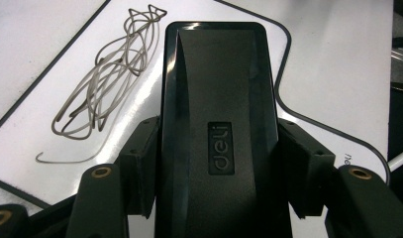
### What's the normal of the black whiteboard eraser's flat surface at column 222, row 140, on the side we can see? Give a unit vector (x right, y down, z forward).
x=0.06, y=-0.33, z=-0.94

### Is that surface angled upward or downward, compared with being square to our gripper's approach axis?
Upward

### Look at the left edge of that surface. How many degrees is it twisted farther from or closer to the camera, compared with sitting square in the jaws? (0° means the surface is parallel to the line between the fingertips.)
2 deg closer to the camera

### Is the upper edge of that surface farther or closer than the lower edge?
Farther

